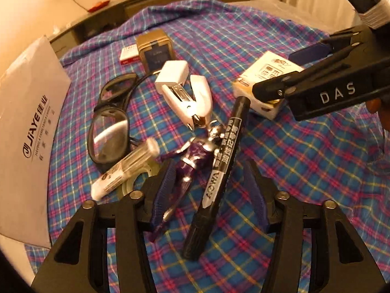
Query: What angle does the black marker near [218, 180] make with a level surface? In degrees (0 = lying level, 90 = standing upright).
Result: 6°.
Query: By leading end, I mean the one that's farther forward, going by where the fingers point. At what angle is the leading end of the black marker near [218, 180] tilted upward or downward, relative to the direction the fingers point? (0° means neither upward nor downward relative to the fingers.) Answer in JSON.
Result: {"direction": "up", "degrees": 46}
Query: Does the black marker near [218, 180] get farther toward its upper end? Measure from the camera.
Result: Yes.
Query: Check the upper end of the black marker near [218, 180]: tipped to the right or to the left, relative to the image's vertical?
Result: Right.
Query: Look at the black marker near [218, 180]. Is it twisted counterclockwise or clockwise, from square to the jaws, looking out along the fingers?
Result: CW.
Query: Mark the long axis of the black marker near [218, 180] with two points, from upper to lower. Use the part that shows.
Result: [244, 97] and [188, 259]
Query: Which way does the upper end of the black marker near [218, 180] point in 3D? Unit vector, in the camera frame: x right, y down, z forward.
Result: x=0.36, y=-0.89, z=0.29
